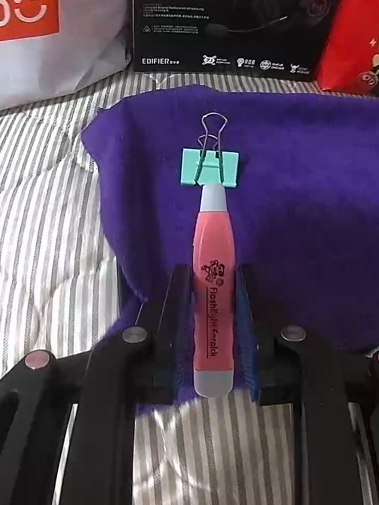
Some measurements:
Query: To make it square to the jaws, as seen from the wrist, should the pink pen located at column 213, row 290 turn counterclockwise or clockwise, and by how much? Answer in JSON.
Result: {"turn": "clockwise", "degrees": 1}
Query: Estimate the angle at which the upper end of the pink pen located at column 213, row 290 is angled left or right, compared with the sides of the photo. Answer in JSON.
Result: {"direction": "left", "degrees": 1}
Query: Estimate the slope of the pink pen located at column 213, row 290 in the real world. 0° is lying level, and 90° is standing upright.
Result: 14°.
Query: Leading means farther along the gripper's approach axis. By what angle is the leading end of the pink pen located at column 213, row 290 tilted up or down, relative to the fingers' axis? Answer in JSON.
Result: {"direction": "up", "degrees": 54}
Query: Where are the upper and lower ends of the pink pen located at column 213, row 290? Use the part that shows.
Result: column 212, row 183 and column 214, row 397
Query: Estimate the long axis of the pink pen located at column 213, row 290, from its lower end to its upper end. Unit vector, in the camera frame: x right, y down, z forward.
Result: [0.01, -0.99, 0.17]
